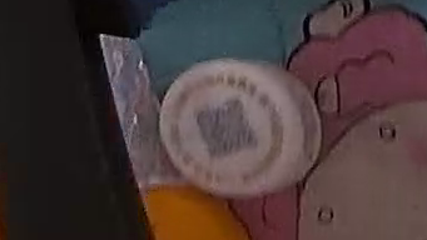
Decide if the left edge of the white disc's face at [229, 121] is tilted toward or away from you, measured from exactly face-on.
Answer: Away
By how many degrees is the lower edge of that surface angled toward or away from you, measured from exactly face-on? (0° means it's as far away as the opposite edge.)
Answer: Away by 2°
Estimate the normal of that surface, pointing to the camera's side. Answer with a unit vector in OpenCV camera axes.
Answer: x=-0.39, y=0.02, z=-0.92
